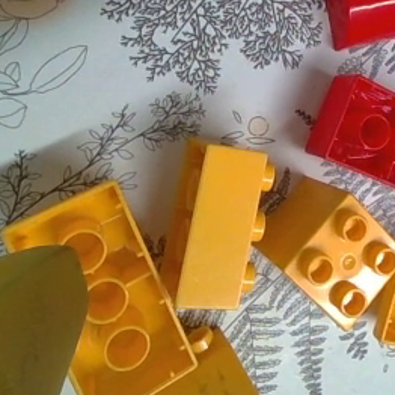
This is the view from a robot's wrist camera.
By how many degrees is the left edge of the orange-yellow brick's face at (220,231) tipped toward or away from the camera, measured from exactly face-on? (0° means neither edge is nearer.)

14 degrees toward

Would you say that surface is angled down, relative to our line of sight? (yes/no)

yes

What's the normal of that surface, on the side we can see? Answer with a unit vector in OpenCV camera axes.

x=0.20, y=0.18, z=-0.96

